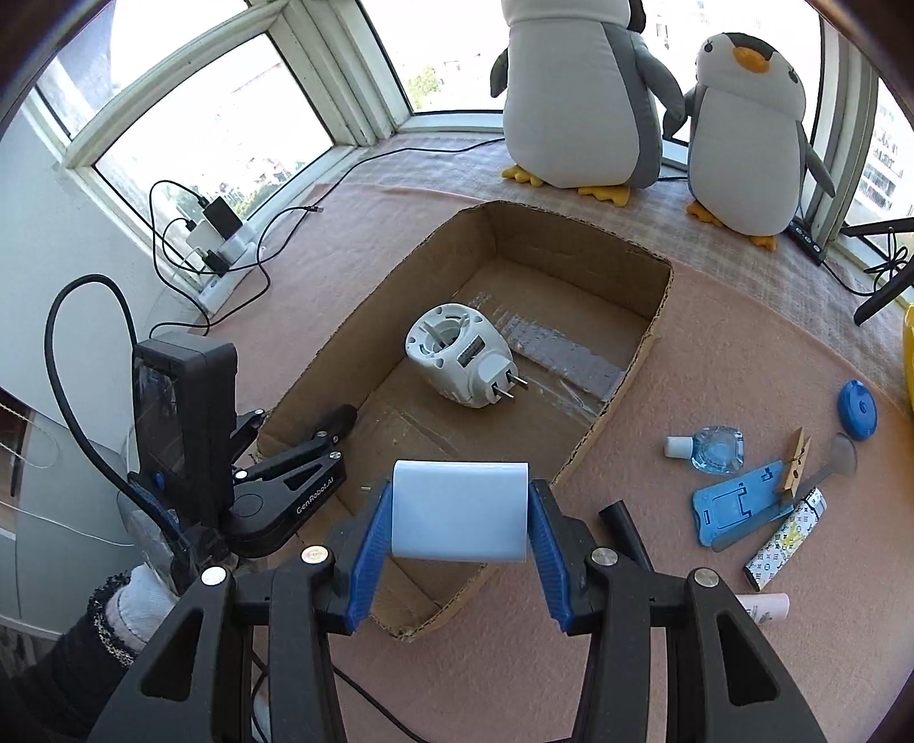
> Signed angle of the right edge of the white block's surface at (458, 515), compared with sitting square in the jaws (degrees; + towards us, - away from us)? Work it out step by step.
Normal (right, down, forward): (-0.13, -0.33, -0.93)
Line between the fingertips: (1.00, 0.00, 0.00)
Result: 7
